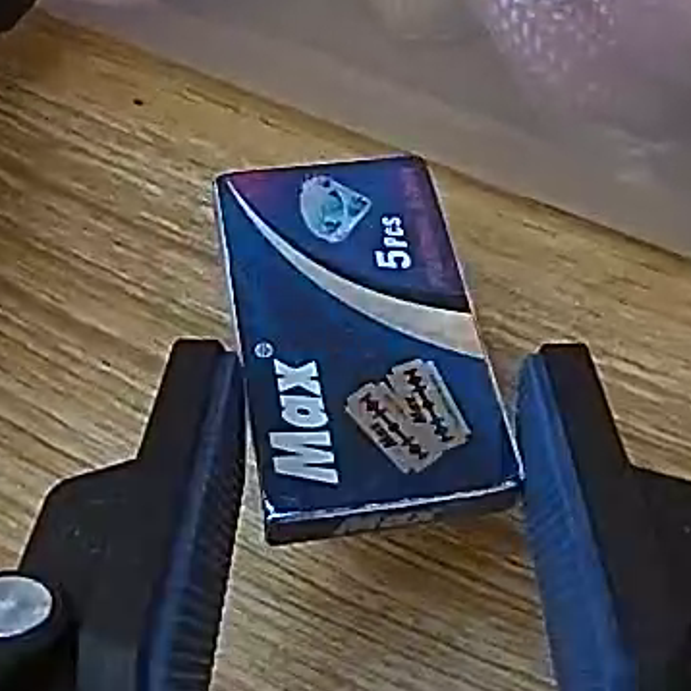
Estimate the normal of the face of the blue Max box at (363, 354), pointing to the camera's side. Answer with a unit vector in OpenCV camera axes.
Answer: x=0.00, y=-0.55, z=-0.83
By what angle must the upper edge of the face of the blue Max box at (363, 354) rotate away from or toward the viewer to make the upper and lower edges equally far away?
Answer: Turn it 33° toward the viewer
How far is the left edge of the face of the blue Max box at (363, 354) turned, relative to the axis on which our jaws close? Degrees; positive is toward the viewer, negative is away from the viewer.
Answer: 1
